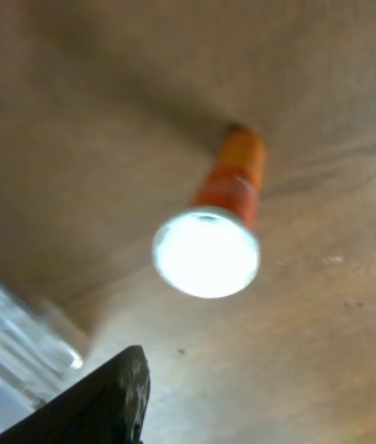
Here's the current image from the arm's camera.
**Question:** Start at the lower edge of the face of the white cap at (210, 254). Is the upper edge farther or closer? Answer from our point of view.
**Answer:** Closer.

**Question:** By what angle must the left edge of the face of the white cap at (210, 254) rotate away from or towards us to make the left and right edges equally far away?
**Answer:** Turn it towards us by 13°.

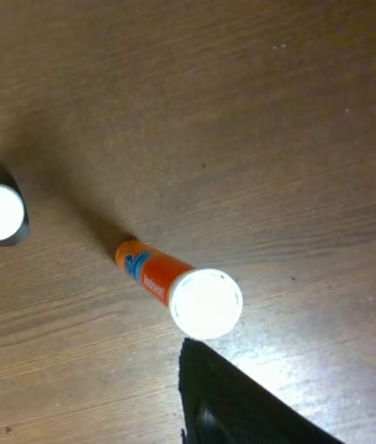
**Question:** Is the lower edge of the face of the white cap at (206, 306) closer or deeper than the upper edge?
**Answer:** Deeper.

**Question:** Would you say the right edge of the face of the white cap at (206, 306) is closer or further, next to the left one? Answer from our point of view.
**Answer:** Further.

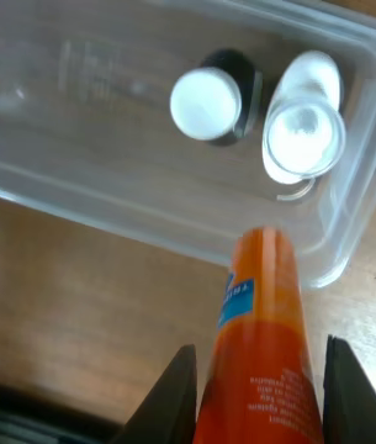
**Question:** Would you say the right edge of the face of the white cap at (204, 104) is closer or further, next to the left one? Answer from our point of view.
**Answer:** Closer.

